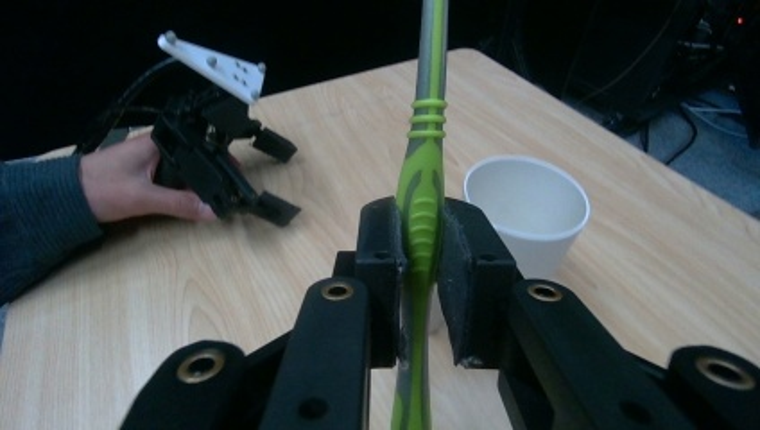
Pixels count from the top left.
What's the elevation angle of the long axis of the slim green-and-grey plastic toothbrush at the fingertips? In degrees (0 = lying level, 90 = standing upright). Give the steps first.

Ends: upper (x=435, y=0); lower (x=409, y=429)
Axis, lower to upper (right, down, forward): x=0.06, y=-1.00, z=-0.05
Up: x=0.00, y=-0.69, z=-0.72
Result: 46°

